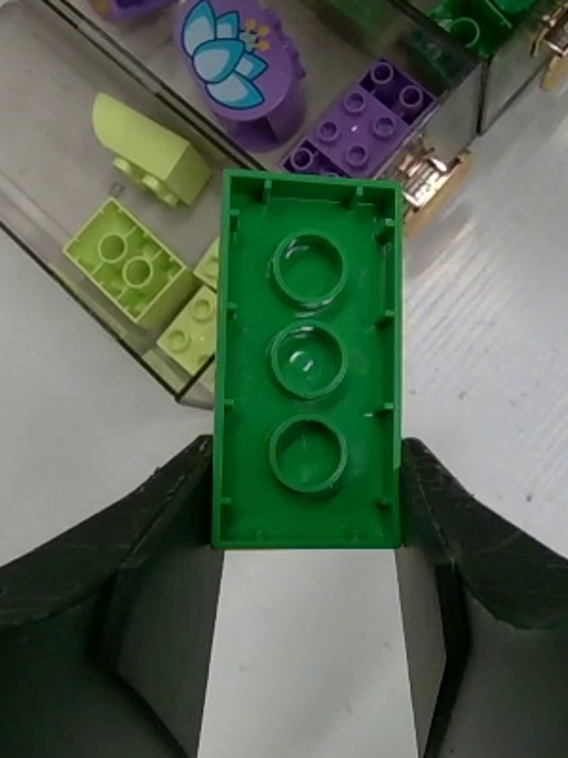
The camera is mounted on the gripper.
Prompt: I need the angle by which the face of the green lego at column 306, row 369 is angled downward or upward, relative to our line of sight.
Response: 10 deg upward

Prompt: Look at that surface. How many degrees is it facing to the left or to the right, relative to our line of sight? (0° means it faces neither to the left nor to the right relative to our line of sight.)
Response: 9 deg to the right

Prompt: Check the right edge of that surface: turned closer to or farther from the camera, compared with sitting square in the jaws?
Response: farther from the camera

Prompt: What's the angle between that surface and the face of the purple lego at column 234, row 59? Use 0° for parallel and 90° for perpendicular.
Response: 18 deg

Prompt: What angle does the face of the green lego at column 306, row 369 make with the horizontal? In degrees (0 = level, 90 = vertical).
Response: 19 deg

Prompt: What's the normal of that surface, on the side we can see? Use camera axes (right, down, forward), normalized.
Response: (0.12, -0.15, -0.98)

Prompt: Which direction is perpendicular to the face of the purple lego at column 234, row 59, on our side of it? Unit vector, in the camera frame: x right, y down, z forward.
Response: (-0.19, -0.09, -0.98)

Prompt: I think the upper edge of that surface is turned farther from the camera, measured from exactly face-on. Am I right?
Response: yes

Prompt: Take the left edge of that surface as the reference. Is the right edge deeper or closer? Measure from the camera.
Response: closer

